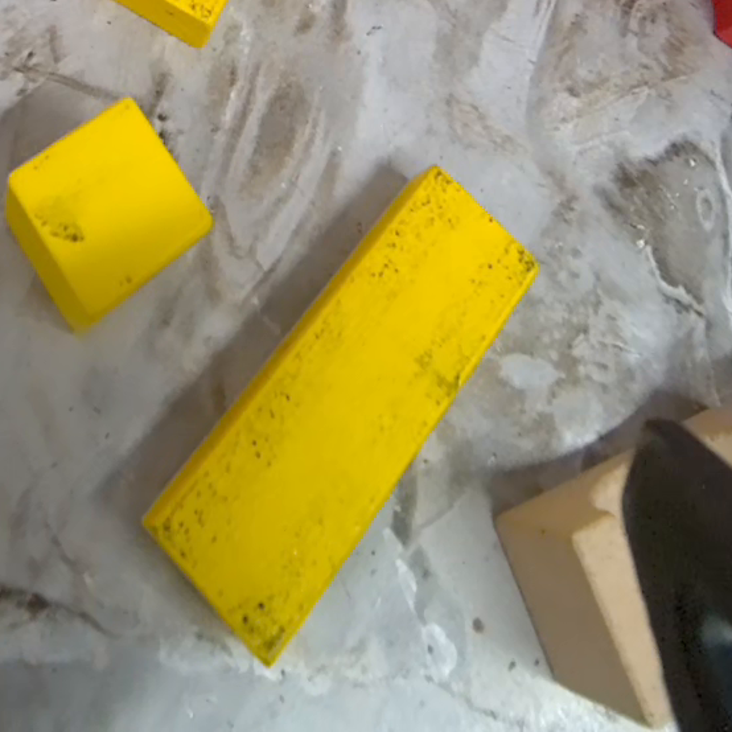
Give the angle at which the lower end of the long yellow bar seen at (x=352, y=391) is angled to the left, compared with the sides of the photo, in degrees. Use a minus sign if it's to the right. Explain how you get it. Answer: Ends: lower (x=207, y=600); upper (x=482, y=203)
Result: 35
